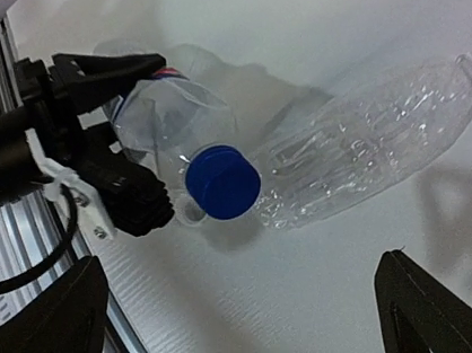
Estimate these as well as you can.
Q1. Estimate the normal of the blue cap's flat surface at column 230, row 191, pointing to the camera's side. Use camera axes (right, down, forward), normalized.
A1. (0.35, 0.30, -0.89)

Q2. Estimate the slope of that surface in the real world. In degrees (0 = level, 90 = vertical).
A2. 52°

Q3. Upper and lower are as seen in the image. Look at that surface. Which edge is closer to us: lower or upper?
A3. The upper edge

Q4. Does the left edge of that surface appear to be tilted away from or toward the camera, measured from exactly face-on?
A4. Toward the camera

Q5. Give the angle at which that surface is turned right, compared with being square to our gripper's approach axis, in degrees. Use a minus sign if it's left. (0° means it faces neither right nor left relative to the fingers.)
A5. 22

